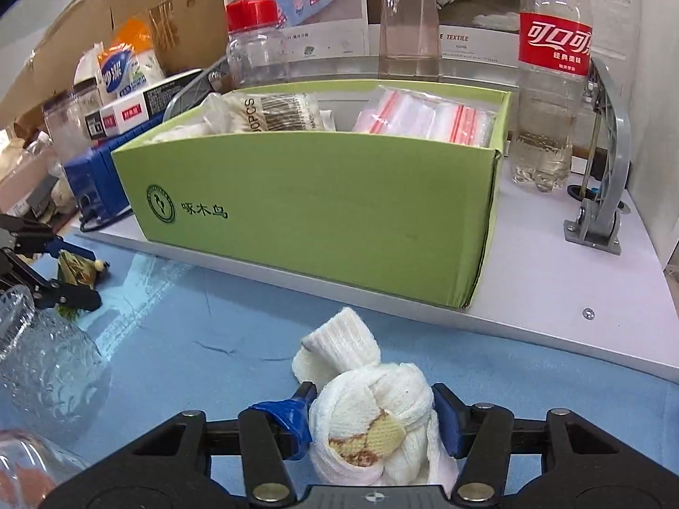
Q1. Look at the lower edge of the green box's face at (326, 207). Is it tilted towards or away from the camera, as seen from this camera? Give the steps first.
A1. Normal (right, down, forward): [-0.44, 0.58, -0.68]
Result: Away.

